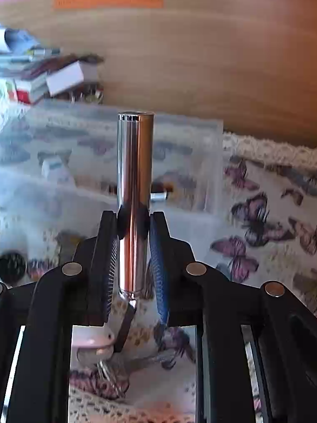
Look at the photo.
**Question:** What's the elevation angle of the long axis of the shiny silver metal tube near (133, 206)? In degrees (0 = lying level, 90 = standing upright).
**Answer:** 62°

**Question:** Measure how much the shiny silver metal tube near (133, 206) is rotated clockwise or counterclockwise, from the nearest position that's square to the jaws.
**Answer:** 2° clockwise

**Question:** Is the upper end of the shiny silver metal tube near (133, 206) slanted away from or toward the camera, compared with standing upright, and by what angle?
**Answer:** 28° away

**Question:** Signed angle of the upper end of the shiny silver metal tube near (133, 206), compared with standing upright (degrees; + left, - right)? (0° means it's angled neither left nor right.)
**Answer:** -3

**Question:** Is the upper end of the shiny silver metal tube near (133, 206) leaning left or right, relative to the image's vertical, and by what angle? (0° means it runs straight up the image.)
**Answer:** 2° right

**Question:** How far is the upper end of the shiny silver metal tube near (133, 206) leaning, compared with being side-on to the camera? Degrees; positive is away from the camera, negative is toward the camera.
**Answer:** -22

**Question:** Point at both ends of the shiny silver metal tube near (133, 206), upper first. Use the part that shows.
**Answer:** (137, 112) and (129, 298)

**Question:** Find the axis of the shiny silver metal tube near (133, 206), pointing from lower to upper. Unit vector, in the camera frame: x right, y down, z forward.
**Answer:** x=0.06, y=-0.94, z=-0.34

